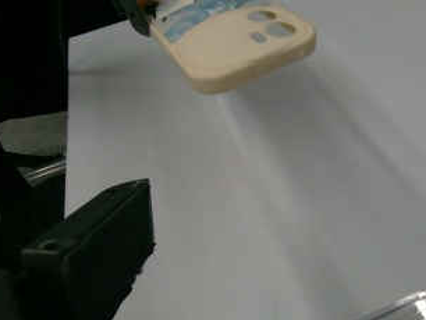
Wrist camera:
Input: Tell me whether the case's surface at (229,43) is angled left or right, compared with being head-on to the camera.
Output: Left.
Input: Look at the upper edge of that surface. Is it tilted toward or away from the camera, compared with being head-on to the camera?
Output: Away.
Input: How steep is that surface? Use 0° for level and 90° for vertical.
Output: 4°.
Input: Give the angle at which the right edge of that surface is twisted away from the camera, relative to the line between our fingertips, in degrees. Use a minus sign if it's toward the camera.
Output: -6
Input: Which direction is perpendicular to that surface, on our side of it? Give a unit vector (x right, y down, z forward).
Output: (-0.23, -0.60, -0.76)
